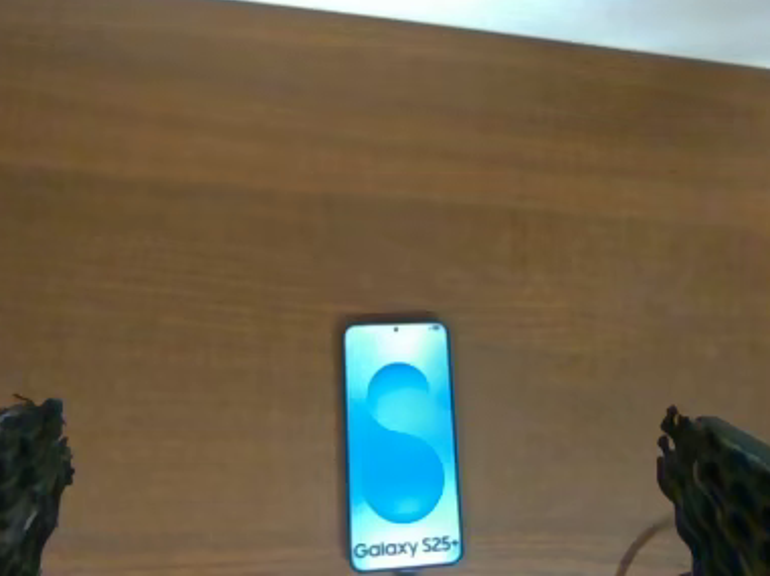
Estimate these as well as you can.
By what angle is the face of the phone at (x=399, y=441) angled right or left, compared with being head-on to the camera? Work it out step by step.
Normal (right, down, forward): [0.15, -0.14, -0.98]
Result: right by 10 degrees

